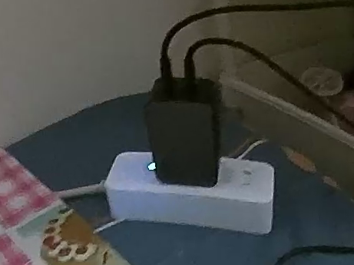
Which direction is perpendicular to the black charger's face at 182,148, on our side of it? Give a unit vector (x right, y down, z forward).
[-0.15, 0.51, -0.85]
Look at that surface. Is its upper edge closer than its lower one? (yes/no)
Yes
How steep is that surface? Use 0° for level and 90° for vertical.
89°
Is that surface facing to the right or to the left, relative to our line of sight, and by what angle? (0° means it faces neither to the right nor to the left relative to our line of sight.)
10° to the left
